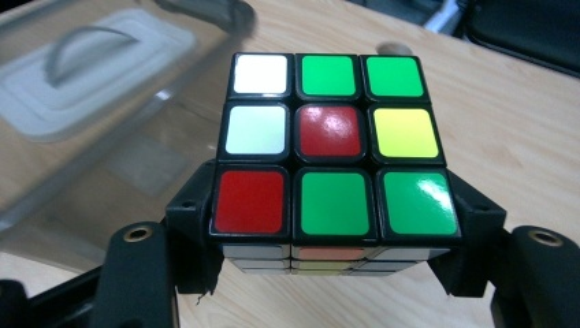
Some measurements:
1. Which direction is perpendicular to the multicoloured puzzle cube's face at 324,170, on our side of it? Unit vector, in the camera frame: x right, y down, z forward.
x=-0.01, y=-0.47, z=-0.88
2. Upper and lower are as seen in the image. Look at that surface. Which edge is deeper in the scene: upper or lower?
Upper
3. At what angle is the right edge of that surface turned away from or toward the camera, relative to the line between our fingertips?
Toward by 1°
